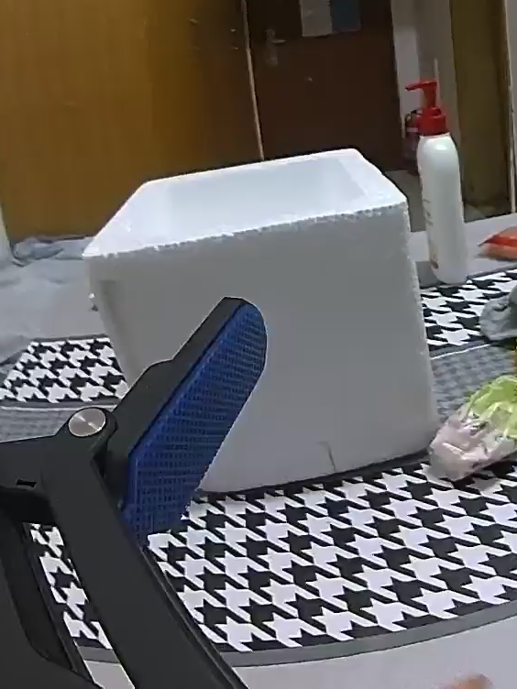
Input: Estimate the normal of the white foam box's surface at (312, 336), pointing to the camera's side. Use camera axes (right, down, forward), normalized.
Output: x=0.09, y=0.45, z=-0.89
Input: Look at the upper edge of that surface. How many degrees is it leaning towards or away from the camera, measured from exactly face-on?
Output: towards by 26 degrees
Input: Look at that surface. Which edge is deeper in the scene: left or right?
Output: right
